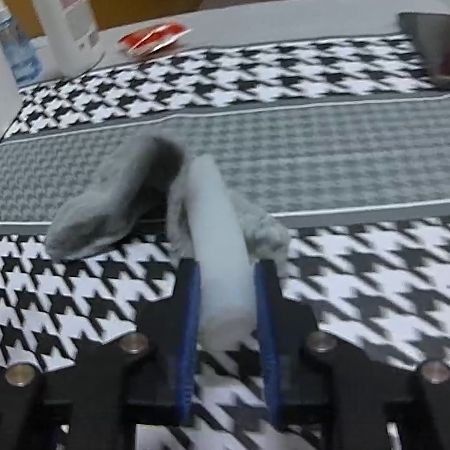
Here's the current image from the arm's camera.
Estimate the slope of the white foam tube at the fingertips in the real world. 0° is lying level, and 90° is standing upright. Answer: 0 degrees
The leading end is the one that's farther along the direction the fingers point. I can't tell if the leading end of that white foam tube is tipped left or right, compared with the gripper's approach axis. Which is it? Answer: left
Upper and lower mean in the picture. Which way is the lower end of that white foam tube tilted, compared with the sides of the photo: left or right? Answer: right
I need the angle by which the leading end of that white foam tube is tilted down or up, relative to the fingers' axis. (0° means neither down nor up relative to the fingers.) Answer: 24 degrees up
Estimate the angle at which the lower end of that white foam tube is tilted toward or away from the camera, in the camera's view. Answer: 41 degrees toward
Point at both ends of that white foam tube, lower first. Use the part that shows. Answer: (x=235, y=349) and (x=201, y=155)
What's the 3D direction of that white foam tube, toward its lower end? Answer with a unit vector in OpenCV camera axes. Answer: x=0.15, y=0.73, z=-0.67
